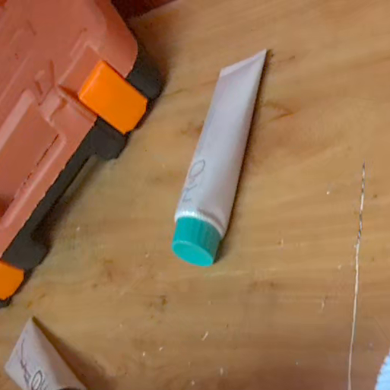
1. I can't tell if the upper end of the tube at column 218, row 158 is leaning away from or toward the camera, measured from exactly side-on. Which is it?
away
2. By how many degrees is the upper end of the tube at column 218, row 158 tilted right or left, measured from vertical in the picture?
15° right
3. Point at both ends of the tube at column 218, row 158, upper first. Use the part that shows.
column 250, row 40 and column 190, row 263
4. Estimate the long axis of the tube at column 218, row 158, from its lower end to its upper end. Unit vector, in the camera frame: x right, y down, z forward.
[0.28, -0.76, 0.59]
